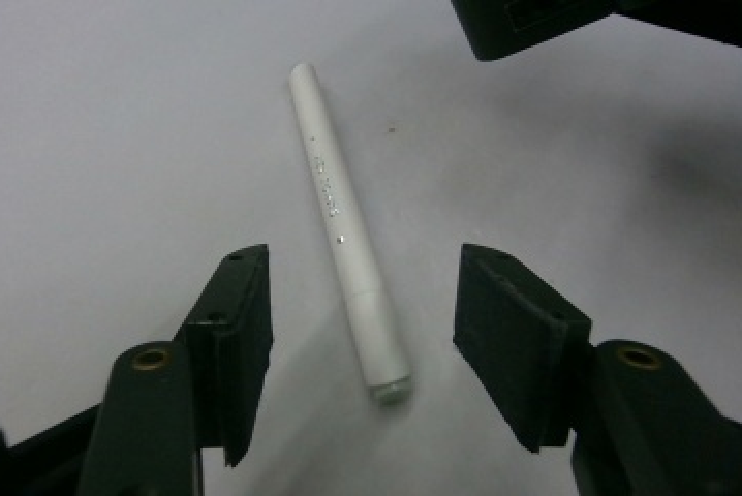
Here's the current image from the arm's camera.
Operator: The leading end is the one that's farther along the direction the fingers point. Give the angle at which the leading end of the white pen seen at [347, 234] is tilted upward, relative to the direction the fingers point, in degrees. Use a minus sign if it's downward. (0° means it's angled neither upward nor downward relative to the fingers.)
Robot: 37
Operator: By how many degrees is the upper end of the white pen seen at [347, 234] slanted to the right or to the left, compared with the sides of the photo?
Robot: To the left by 17°.
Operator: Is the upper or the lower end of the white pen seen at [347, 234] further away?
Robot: The upper end.
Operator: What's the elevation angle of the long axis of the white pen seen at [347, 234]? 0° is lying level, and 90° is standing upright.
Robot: 0°.
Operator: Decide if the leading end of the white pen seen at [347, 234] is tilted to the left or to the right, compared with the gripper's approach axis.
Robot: To the left.
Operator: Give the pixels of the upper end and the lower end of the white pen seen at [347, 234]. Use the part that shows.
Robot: [296, 65] and [396, 401]
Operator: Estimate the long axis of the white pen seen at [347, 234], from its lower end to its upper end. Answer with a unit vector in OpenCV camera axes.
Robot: [-0.26, -0.79, 0.55]
